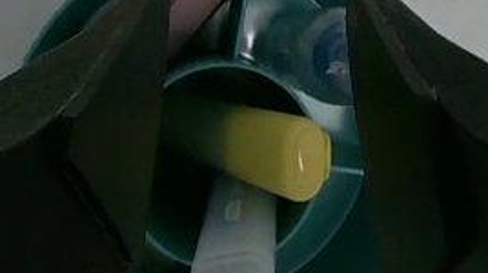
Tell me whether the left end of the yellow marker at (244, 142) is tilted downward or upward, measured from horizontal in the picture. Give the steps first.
Ends: left (159, 113); right (330, 172)
Result: Up.
